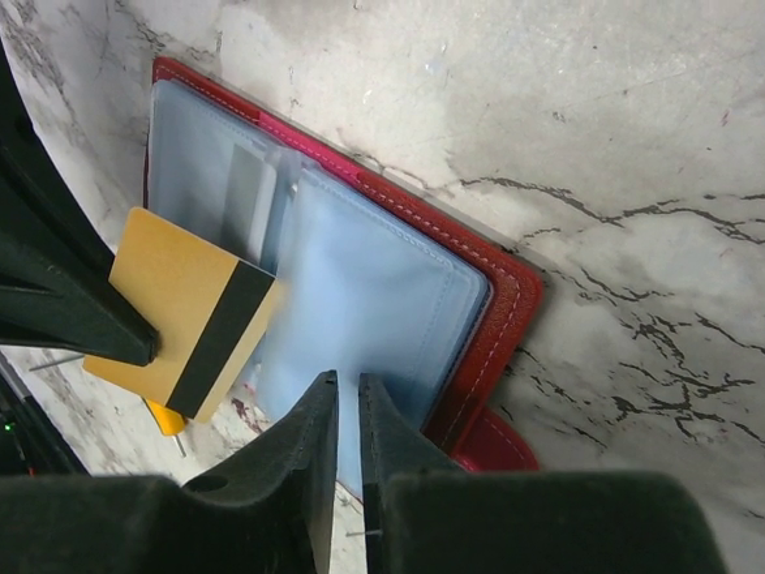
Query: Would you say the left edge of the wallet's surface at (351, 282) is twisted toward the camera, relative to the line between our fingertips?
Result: No
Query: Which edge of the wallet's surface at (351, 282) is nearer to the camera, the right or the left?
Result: Right
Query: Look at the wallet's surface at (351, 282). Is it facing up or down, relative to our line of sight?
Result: Down
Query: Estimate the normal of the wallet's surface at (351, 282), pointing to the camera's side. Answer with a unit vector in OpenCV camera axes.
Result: x=-0.62, y=0.22, z=-0.76
